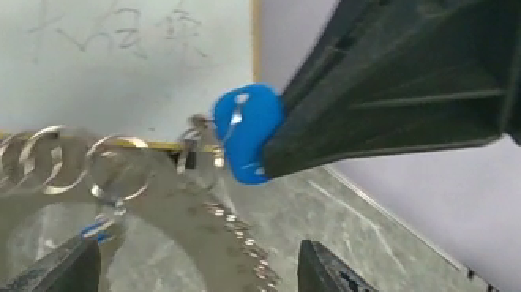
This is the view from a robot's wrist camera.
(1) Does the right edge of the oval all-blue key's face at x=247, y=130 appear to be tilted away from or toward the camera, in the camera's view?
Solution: away
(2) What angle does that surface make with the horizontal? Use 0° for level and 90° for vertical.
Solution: 79°
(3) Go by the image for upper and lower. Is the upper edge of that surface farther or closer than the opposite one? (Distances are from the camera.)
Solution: closer
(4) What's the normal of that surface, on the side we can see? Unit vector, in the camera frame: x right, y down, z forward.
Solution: (0.35, 0.60, -0.72)
